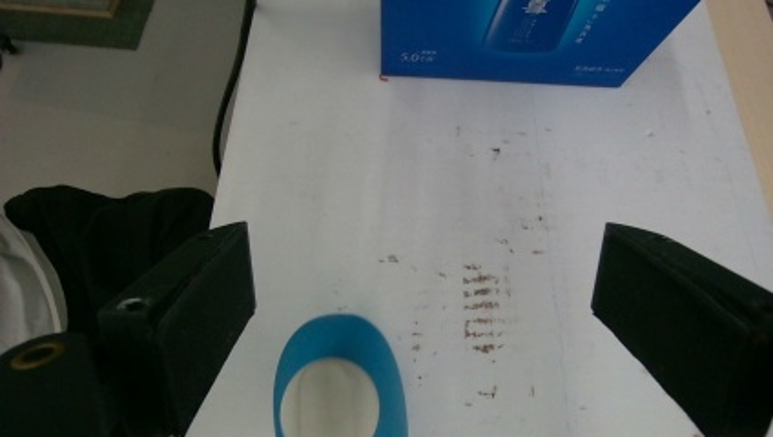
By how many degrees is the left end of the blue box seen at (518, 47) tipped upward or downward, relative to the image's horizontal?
0°
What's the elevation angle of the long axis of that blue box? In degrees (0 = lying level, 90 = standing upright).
4°
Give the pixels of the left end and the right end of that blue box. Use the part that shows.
(381, 47) and (684, 48)
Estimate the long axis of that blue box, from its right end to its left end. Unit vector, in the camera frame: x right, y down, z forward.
[-1.00, -0.03, 0.07]
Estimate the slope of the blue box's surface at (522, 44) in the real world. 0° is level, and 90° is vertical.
89°
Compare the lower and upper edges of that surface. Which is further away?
lower
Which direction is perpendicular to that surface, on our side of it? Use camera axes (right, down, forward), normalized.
[-0.05, 0.94, -0.35]
